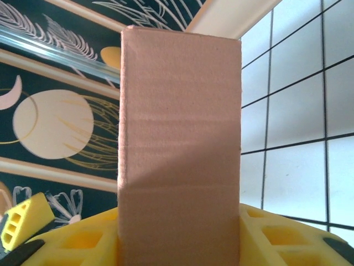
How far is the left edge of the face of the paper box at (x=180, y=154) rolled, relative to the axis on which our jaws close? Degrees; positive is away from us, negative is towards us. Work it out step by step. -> Normal (right, down, forward): [0.17, -0.02, -0.98]
Line between the fingertips: [1.00, -0.02, -0.01]
Result: -11
